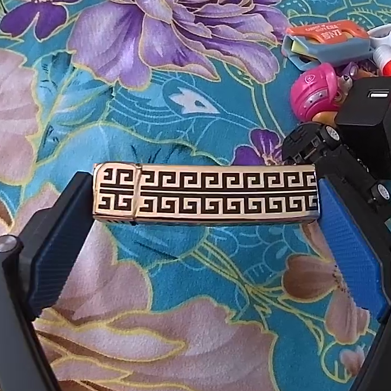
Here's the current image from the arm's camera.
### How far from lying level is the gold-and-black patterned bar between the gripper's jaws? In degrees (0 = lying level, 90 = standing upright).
5°

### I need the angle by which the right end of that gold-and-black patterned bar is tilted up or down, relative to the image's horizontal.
1° down

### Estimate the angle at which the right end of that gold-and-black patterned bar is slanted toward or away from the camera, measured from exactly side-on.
4° away from the camera

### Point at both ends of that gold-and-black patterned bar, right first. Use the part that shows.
319,194 and 92,190

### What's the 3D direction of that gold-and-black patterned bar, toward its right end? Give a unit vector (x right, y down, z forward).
[1.00, 0.02, 0.03]

